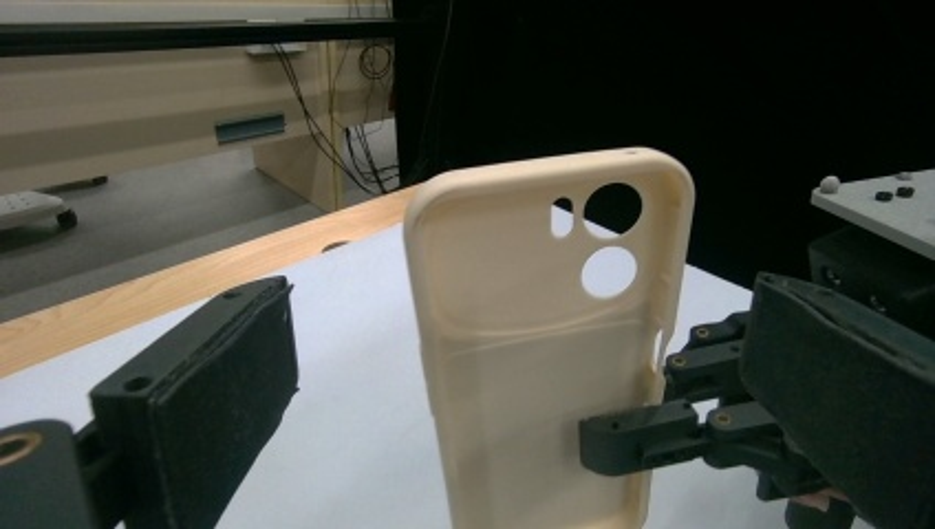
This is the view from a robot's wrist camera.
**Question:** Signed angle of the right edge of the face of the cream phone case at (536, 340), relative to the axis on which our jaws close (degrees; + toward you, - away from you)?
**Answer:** -11

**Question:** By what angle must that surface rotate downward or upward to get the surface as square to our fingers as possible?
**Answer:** Turn it 8 degrees upward.

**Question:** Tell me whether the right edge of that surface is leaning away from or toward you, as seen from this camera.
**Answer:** Away from me.

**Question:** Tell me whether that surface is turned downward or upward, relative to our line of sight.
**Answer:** Downward.

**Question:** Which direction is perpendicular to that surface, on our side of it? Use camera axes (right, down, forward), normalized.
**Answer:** [0.19, 0.42, -0.89]

